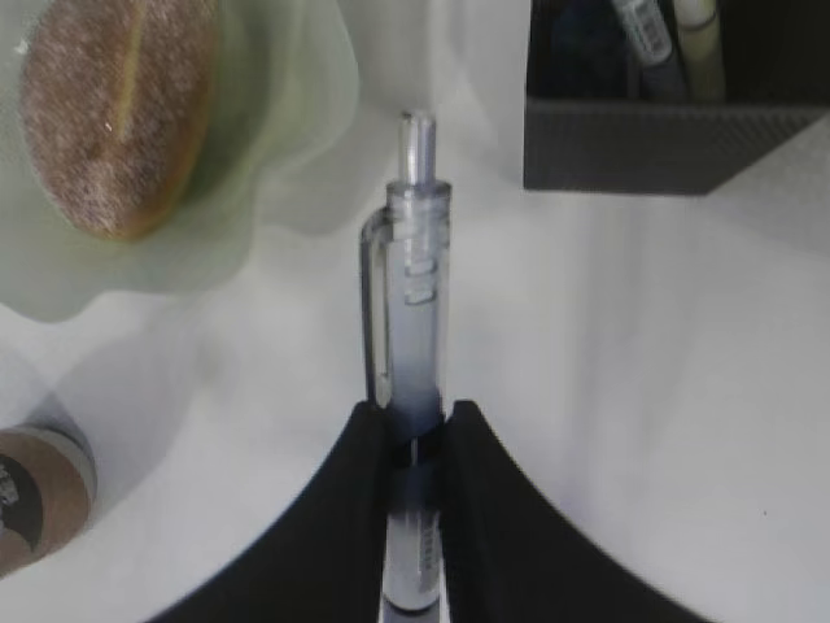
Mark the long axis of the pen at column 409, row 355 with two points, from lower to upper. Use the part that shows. column 416, row 621 and column 402, row 113
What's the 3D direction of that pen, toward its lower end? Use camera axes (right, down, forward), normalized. [0.02, 0.94, 0.34]
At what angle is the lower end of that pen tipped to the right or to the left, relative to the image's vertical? to the right by 2 deg
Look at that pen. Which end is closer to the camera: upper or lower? the upper end
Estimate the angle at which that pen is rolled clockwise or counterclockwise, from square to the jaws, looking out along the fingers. counterclockwise by 1 deg
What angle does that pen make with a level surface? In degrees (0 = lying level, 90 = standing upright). 19 deg
